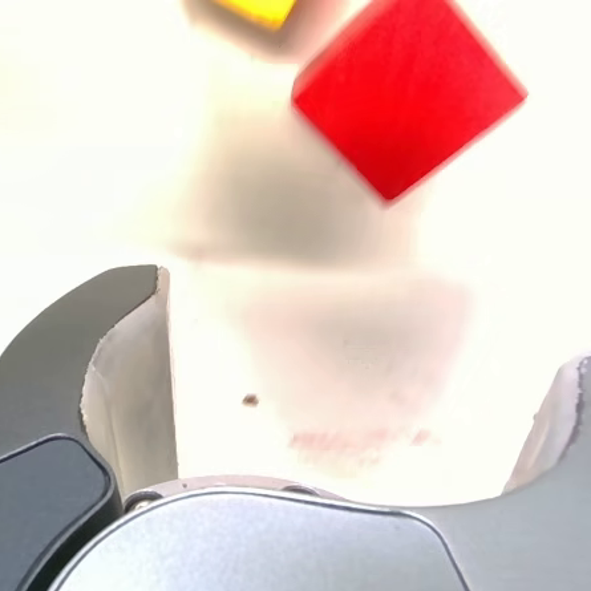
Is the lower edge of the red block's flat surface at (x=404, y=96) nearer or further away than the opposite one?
further away

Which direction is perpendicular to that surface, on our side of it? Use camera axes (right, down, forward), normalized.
x=-0.02, y=0.50, z=-0.87

